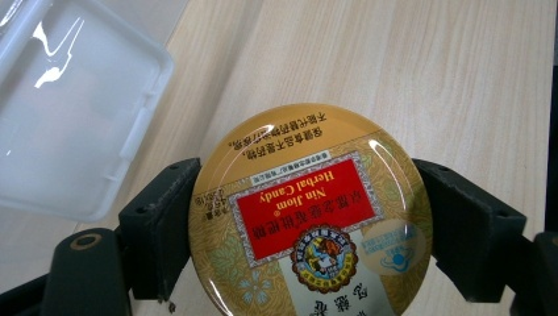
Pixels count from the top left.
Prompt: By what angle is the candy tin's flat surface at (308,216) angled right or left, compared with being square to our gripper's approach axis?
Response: 1° right.

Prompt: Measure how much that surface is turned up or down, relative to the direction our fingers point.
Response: 27° up.

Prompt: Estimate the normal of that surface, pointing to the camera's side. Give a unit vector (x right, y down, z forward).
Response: (0.01, -0.15, -0.99)

